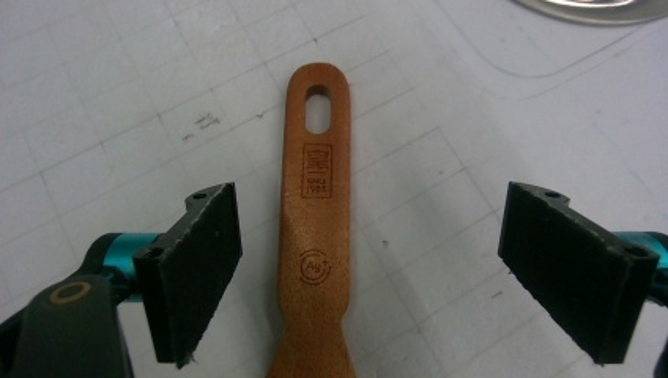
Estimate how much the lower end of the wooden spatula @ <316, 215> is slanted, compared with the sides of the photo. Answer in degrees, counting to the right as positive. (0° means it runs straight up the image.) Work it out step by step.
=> Ends: lower <313, 377>; upper <318, 63>
Result: -1
